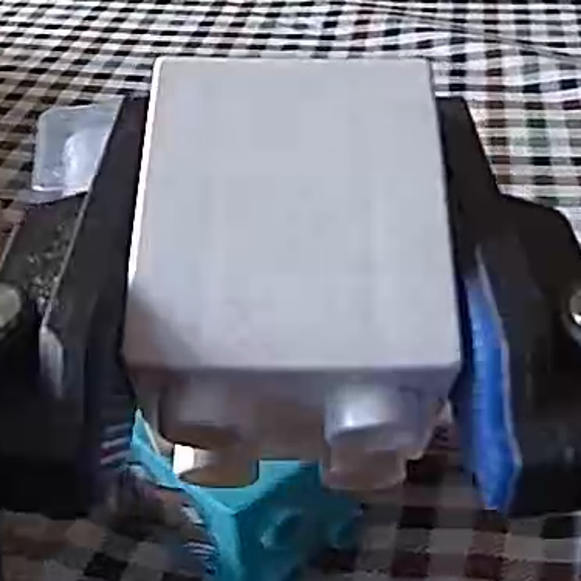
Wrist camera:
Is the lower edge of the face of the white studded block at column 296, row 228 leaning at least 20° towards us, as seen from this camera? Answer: yes
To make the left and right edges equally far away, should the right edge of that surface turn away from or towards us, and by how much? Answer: turn it 1° away from us
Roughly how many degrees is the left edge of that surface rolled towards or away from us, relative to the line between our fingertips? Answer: 2° away
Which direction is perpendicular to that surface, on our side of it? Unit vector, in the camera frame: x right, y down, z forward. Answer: x=-0.02, y=-0.47, z=-0.88
